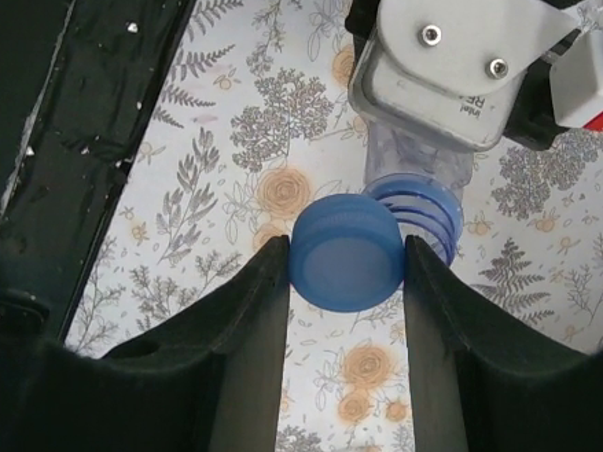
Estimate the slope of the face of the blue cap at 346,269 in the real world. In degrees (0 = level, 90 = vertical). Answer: 17°
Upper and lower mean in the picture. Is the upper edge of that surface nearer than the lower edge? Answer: yes
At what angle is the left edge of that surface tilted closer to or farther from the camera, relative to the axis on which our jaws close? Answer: 2° closer to the camera
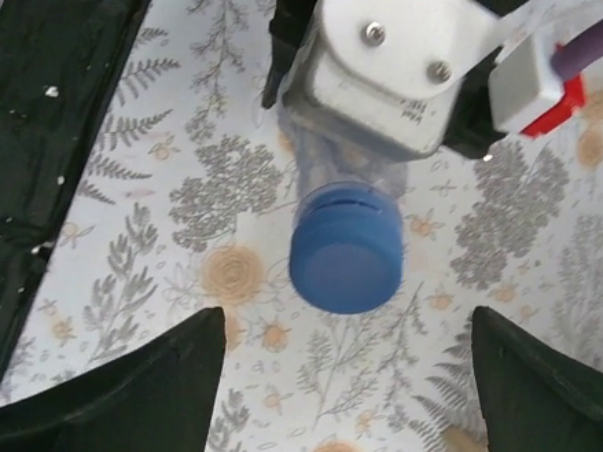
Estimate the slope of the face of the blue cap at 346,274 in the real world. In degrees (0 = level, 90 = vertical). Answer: 31°
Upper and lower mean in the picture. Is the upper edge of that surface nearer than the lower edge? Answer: yes
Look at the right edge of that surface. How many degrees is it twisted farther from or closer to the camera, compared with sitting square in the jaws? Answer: 4° farther from the camera
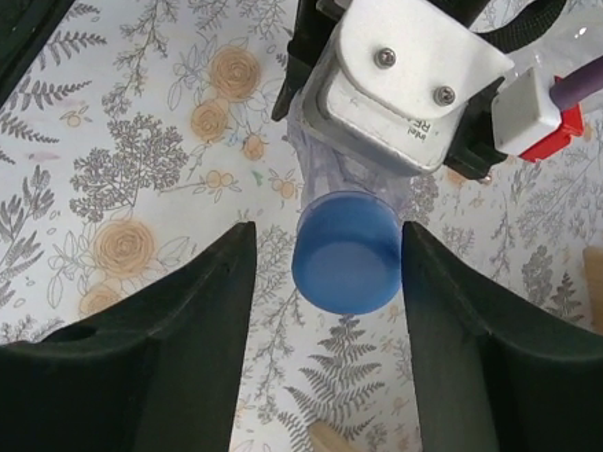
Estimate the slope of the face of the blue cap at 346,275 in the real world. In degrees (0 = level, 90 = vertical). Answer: 38°
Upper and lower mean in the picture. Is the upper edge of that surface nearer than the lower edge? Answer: yes
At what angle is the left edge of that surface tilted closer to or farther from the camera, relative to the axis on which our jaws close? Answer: 0°
